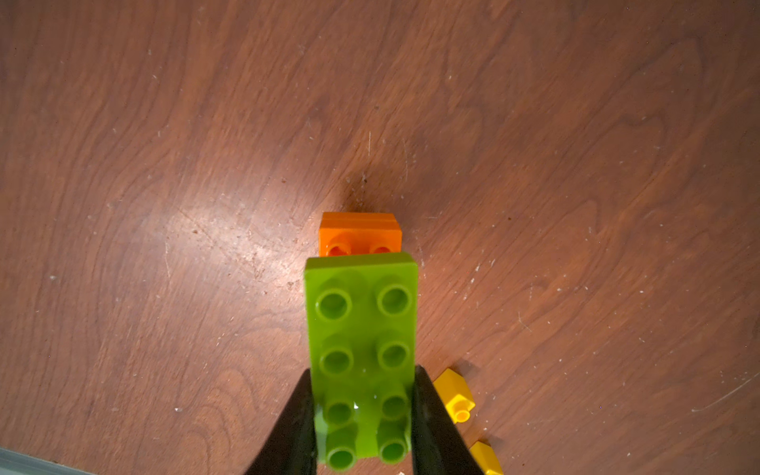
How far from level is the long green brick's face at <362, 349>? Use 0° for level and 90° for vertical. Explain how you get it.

Normal (right, down, forward): (0.13, 0.22, -0.97)
Up: (0.10, 0.37, -0.92)
Result: 9 deg.

